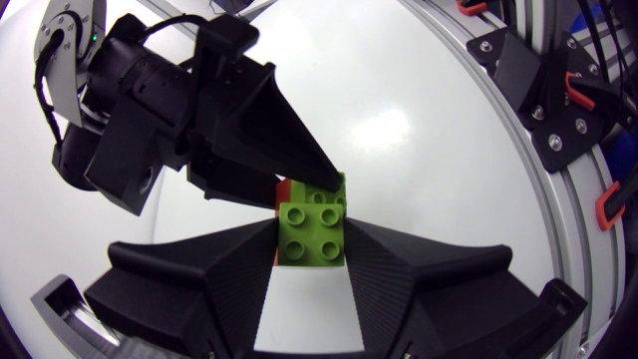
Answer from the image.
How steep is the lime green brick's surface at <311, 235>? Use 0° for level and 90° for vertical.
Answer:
37°
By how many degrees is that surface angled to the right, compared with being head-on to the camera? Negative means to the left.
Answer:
1
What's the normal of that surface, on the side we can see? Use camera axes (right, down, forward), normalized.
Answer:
[0.05, -0.32, -0.95]
